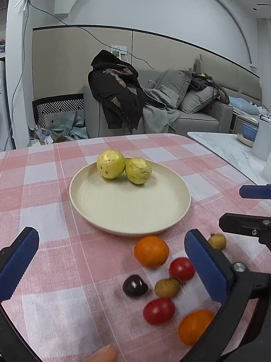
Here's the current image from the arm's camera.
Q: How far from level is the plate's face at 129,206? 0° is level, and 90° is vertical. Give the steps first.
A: Normal (right, down, forward): x=0.12, y=-0.82, z=-0.56
Up: x=0.10, y=-0.82, z=-0.56
Result: 1 deg
